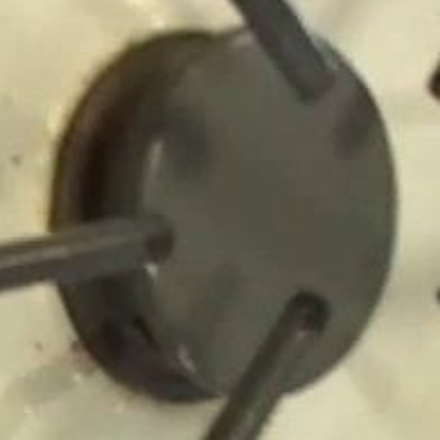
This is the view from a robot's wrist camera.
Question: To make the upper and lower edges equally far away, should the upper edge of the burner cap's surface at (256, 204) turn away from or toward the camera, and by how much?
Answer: turn it 5° toward the camera

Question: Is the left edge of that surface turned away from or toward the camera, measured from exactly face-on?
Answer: toward the camera

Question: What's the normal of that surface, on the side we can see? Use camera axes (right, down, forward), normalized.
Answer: [0.74, -0.05, -0.68]

